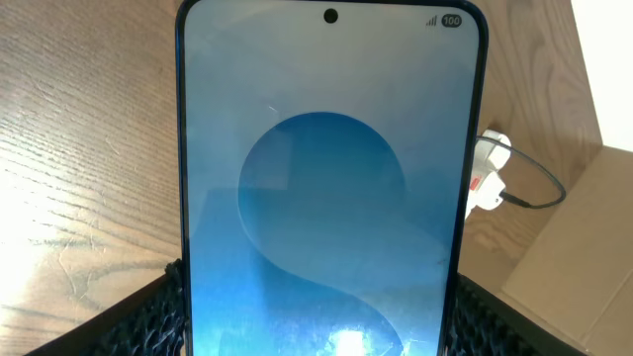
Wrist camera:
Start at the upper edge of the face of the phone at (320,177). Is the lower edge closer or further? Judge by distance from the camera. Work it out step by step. Normal (right, down, forward): [-0.07, 0.20, -0.98]
Result: further
